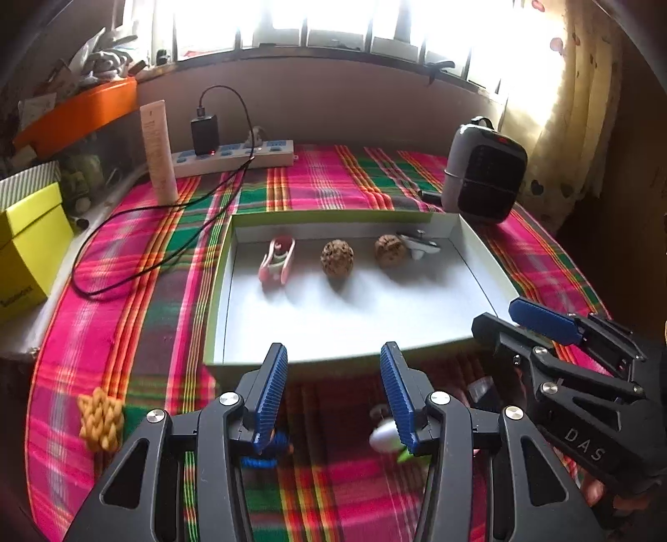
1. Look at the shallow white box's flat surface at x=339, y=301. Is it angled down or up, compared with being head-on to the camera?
up
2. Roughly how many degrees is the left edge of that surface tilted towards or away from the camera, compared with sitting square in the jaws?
5 degrees towards the camera
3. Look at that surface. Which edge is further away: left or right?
the right edge
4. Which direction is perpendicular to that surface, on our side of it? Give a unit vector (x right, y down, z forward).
[0.09, -0.69, -0.72]
